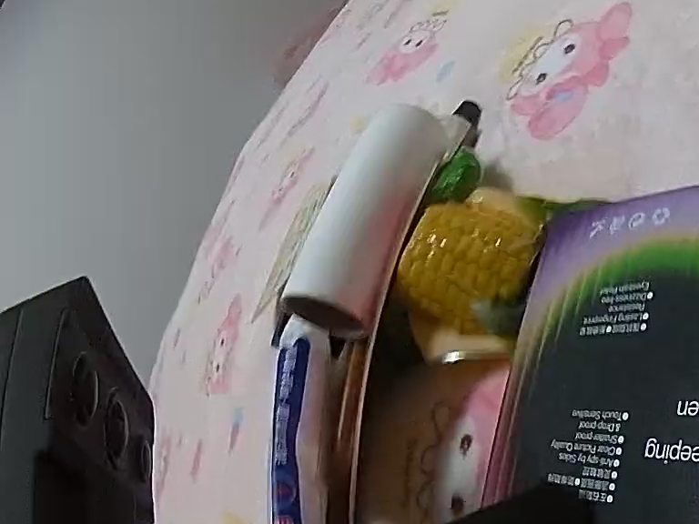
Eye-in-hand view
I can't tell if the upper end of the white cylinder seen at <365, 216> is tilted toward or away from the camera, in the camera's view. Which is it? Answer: away
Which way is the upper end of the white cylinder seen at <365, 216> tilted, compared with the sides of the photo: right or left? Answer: right
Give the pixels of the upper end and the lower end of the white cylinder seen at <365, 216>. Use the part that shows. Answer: <419, 107> and <322, 330>
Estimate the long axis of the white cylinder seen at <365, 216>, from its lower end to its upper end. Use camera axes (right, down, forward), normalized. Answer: (0.33, -0.85, 0.41)
